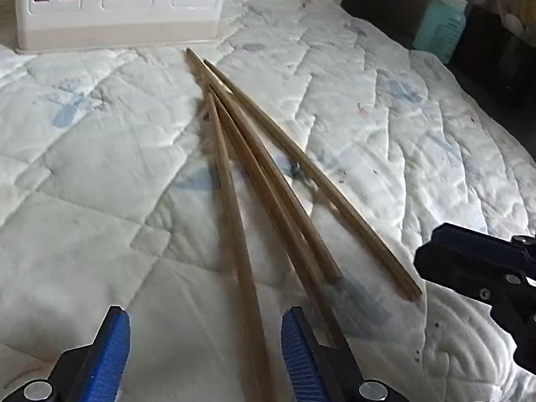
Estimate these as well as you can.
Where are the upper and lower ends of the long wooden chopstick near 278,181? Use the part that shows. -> 216,84 and 336,281
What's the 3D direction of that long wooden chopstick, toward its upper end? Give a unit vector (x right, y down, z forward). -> x=-0.41, y=-0.72, z=0.56
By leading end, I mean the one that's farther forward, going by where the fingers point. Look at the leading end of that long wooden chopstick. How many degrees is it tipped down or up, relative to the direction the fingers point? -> 37° up
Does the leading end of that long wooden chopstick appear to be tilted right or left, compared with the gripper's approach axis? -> Left
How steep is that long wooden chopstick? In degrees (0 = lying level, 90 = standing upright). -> 1°
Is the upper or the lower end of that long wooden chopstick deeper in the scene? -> The upper end
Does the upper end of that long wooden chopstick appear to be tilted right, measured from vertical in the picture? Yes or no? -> No
